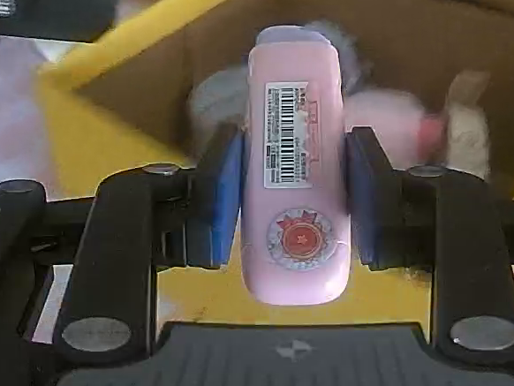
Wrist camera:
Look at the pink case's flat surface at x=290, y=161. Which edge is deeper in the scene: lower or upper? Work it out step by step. Normal (right, down, forward): [-0.09, -0.30, -0.95]
Result: upper
